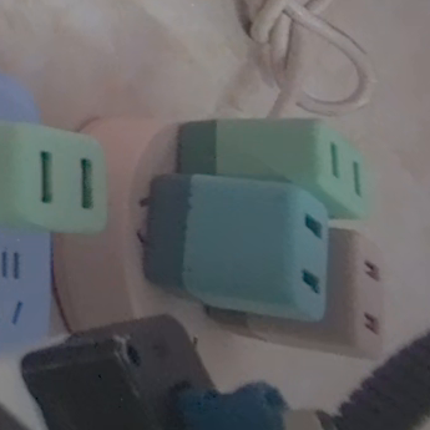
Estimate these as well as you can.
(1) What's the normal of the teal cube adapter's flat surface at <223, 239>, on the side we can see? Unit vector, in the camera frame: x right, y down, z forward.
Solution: [-0.36, -0.27, -0.89]
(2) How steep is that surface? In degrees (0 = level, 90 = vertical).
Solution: 89°
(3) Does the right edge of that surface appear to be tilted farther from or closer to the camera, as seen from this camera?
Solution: closer
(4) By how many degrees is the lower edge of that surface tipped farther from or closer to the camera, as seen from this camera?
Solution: 16° closer
